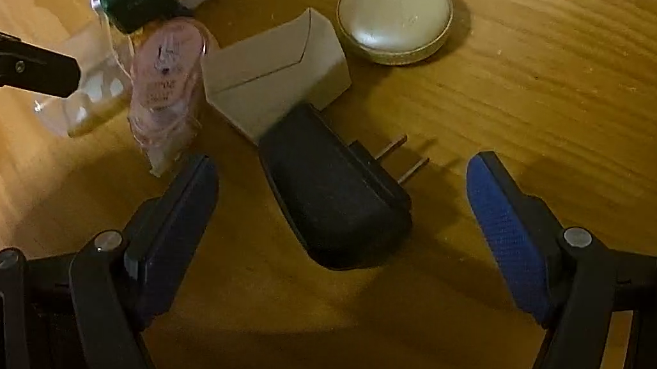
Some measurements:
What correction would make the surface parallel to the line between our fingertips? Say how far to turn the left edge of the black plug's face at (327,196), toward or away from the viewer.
Turn it 13 degrees toward the viewer
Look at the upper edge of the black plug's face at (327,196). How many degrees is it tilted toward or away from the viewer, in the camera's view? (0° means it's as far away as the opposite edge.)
17 degrees away from the viewer
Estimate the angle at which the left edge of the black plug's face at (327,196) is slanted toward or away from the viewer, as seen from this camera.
15 degrees away from the viewer
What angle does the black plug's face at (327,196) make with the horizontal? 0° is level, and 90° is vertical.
5 degrees
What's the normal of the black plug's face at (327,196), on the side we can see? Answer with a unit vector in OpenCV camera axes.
x=-0.25, y=-0.32, z=-0.91
